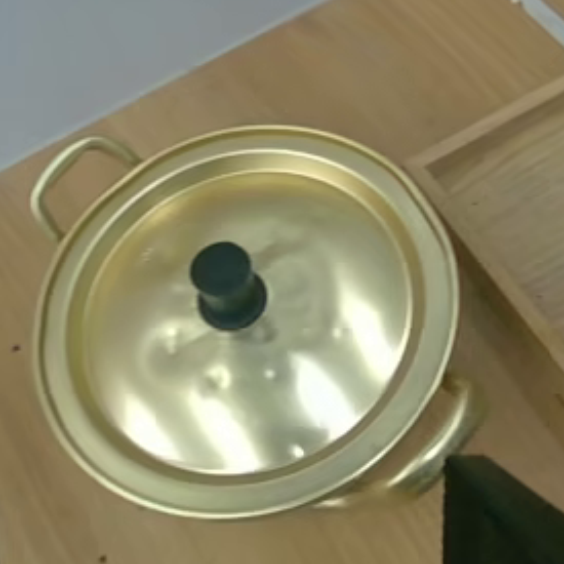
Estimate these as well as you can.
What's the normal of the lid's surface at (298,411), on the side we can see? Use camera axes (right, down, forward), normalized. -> x=-0.20, y=-0.47, z=-0.86
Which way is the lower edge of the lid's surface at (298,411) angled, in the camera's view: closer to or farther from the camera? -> Closer
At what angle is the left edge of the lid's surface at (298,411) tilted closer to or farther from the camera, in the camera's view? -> 11° farther
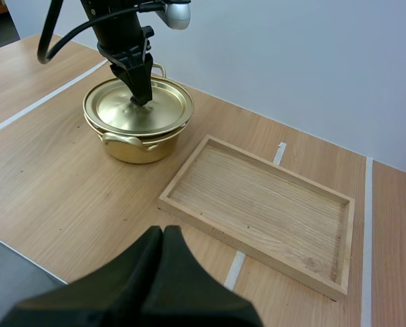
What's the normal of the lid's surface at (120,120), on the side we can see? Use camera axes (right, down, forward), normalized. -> x=0.11, y=-0.65, z=-0.75
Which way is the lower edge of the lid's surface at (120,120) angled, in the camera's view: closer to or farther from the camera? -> Closer
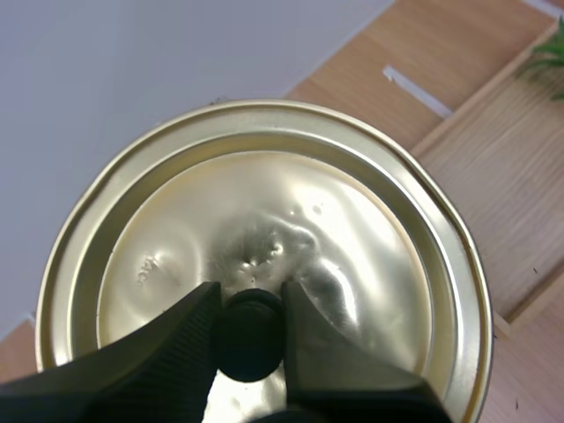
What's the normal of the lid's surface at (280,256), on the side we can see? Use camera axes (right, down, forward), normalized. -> x=-0.09, y=-0.09, z=-0.99
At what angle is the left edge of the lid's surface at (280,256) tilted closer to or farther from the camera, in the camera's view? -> 5° farther
